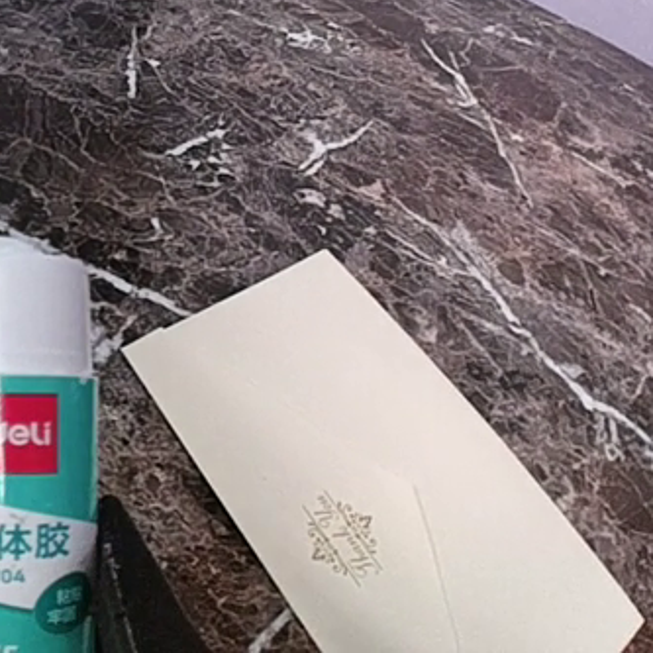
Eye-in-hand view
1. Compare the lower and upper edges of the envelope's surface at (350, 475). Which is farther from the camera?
the upper edge
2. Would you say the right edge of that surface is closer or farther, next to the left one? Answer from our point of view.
farther
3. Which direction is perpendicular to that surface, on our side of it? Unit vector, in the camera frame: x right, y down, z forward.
x=0.25, y=-0.58, z=-0.77
